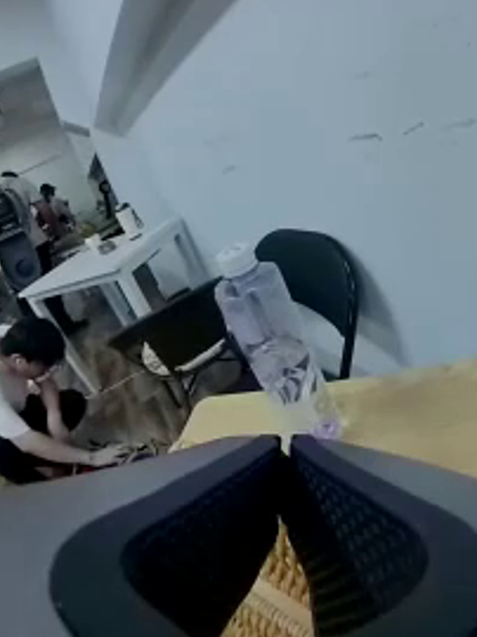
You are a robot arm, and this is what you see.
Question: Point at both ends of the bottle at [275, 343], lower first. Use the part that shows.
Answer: [322, 443] and [230, 246]

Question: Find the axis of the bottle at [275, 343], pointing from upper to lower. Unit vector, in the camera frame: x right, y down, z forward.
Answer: [0.40, 0.83, 0.38]

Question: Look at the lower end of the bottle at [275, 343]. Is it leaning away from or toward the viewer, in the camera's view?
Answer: away from the viewer

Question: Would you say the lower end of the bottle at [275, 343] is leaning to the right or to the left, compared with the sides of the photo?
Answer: to the right

